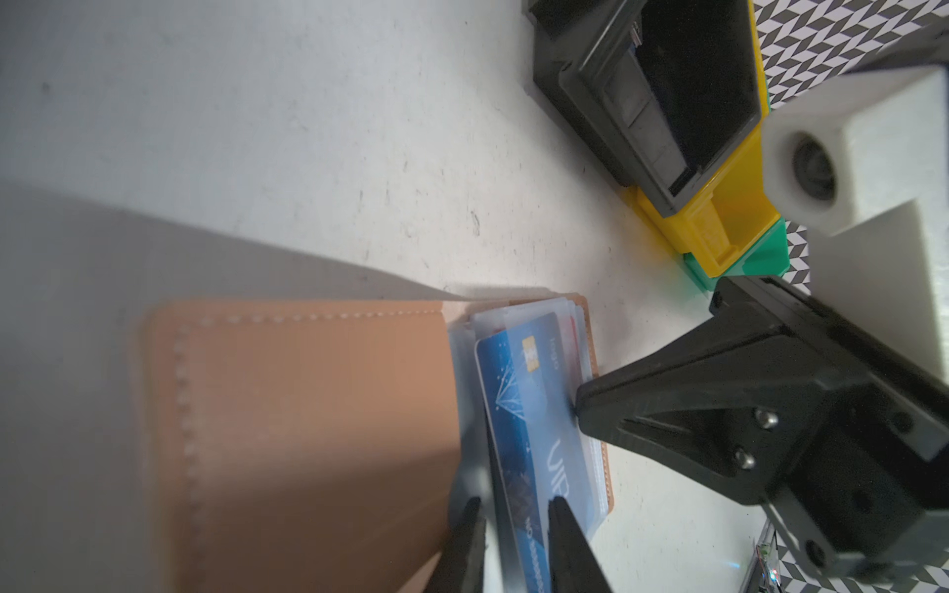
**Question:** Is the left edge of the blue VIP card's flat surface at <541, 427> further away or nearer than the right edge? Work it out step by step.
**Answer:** Normal (right, down, forward): (0.73, -0.13, -0.67)
Result: Nearer.

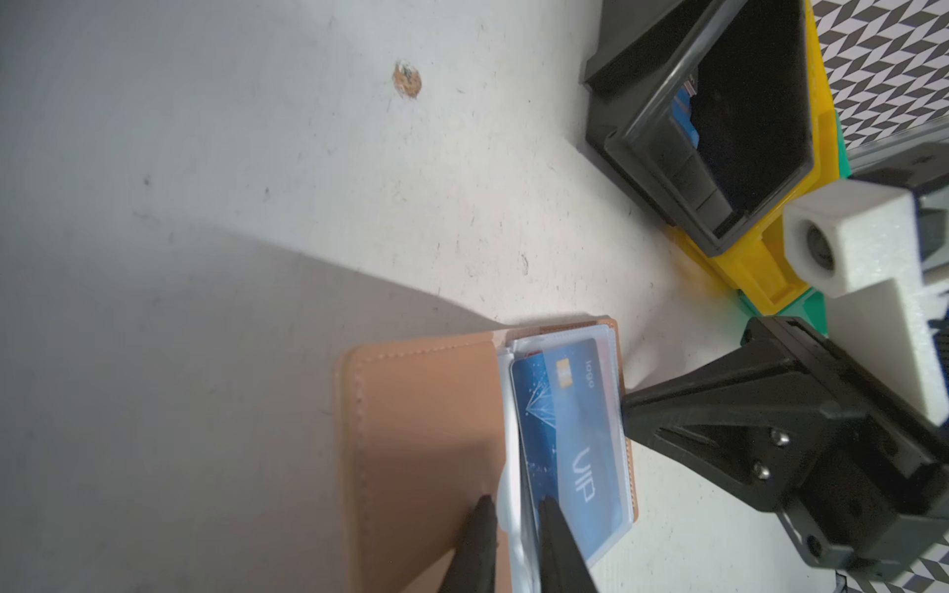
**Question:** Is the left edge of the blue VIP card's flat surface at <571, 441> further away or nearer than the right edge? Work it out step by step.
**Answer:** Normal (right, down, forward): (0.59, -0.09, -0.80)
Result: Nearer.

